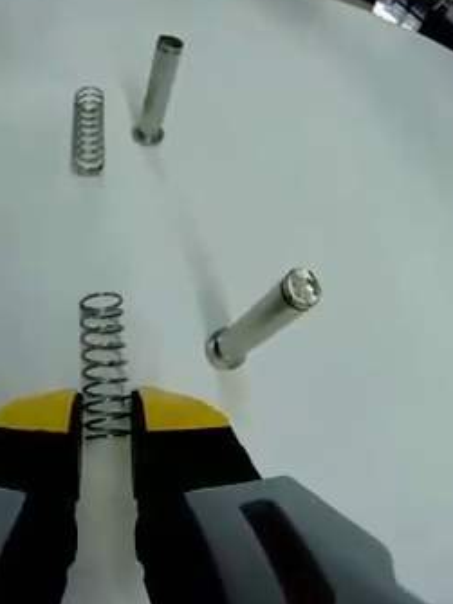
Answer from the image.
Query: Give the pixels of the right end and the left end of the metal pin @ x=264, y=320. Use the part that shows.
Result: x=316, y=276 and x=209, y=360
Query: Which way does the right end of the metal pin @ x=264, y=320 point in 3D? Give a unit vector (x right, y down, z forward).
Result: [0.38, -0.39, -0.84]
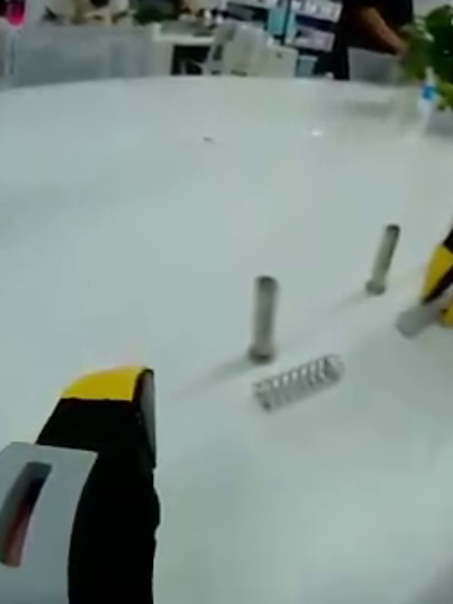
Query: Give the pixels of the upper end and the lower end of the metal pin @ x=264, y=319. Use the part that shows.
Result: x=267, y=276 and x=261, y=362
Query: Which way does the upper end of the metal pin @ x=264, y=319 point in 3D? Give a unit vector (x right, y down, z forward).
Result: [0.01, -0.75, -0.66]
